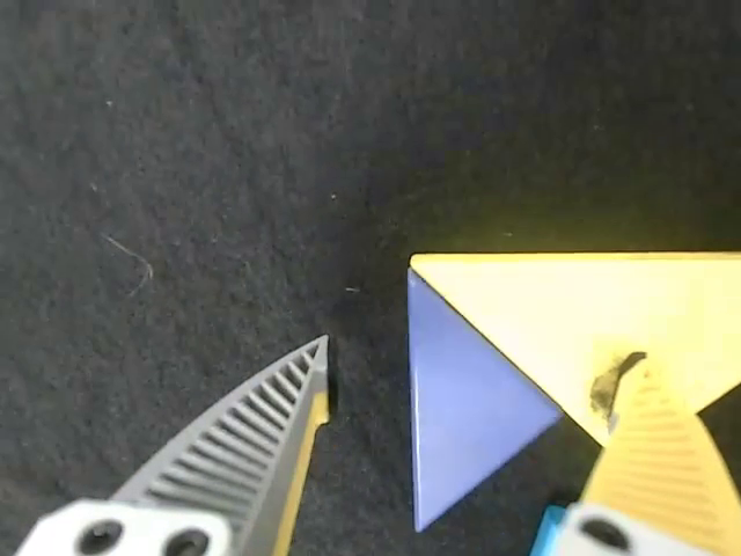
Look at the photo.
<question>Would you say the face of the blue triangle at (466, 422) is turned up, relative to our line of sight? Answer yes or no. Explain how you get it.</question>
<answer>Normal (right, down, forward): [-0.07, 0.30, -0.95]
Result: no</answer>
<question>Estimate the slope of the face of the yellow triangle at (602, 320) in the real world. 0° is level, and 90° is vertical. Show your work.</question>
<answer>Normal (right, down, forward): [-0.15, 0.31, -0.94]
Up: [-0.13, 0.28, -0.95]
Result: 2 degrees</answer>
